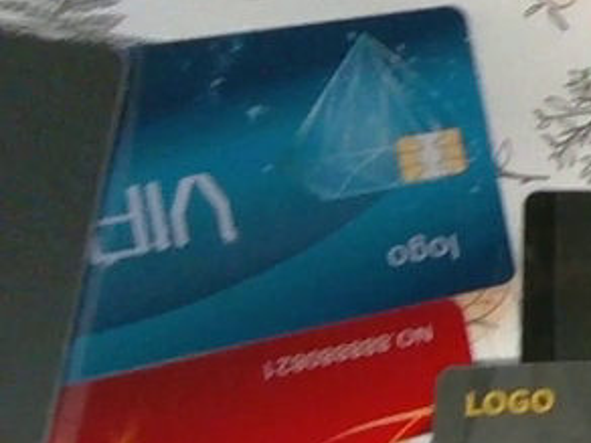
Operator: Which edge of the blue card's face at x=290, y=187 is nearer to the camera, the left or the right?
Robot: The right edge.
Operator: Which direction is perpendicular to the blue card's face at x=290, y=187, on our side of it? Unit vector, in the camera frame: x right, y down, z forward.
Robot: (-0.24, 0.00, -0.97)
